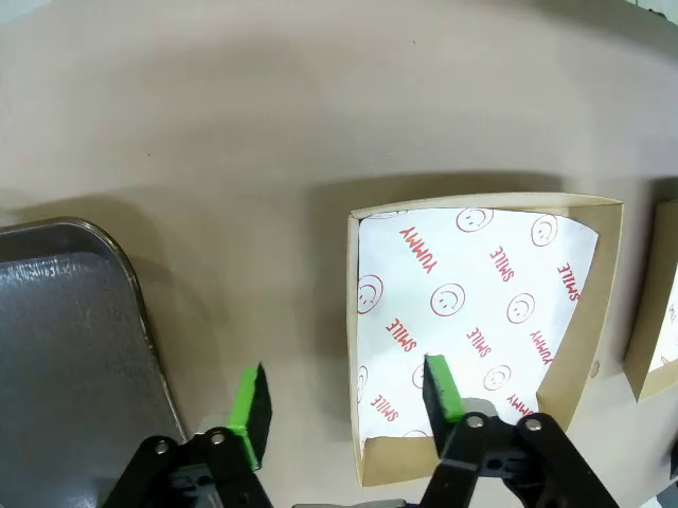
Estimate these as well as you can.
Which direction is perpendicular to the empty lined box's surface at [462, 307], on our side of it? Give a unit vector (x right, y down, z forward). (0.13, 0.31, -0.94)
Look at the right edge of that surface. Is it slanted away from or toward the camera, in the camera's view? Away.
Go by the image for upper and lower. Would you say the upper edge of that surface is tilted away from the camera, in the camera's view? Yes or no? No.
